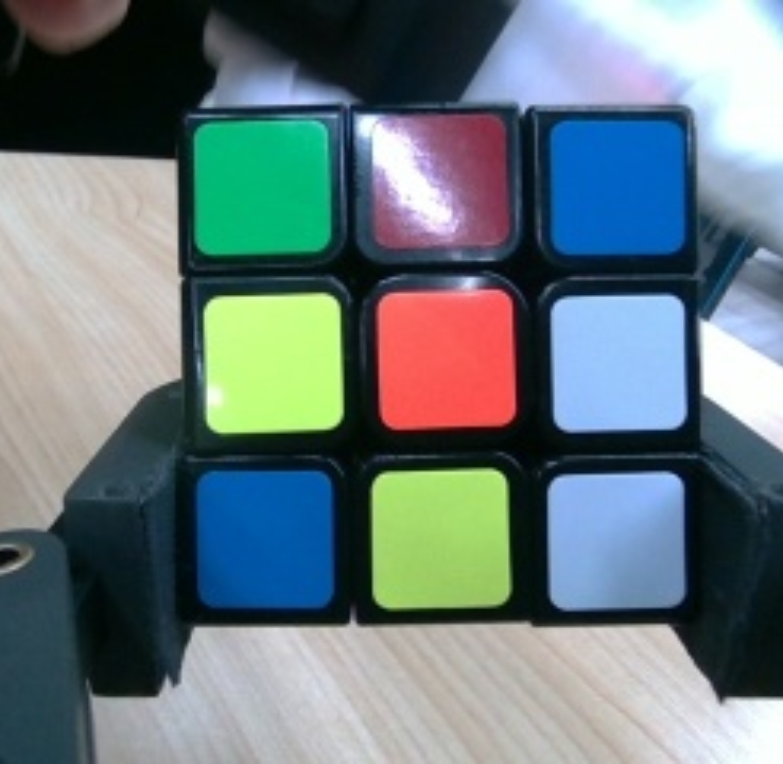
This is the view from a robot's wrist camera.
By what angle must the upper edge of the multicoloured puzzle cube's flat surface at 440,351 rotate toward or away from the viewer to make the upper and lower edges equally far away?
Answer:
0°
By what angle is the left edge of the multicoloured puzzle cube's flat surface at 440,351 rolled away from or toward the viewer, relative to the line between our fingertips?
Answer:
Away from the viewer by 1°
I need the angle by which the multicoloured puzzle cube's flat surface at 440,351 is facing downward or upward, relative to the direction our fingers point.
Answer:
Upward by 15°
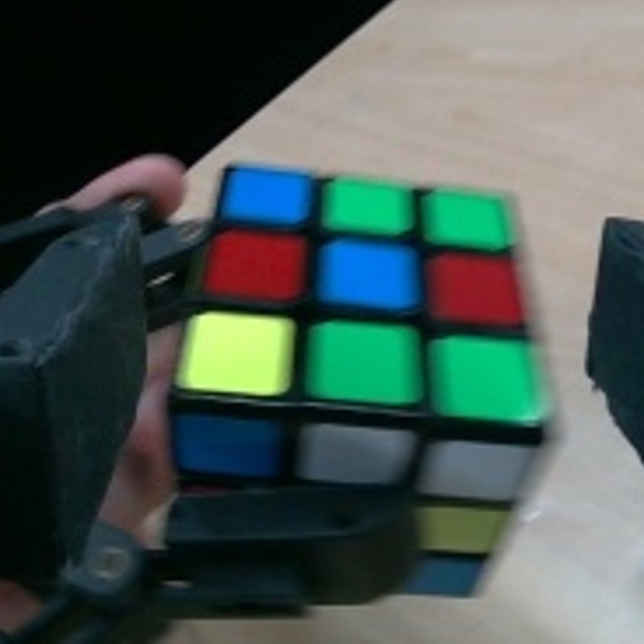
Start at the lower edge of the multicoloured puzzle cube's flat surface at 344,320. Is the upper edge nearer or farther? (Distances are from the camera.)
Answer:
Farther
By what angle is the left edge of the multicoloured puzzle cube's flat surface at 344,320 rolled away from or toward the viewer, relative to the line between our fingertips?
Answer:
Toward the viewer by 3°
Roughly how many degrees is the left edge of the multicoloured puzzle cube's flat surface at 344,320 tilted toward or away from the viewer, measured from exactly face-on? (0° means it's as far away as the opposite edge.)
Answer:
Toward the viewer by 7°
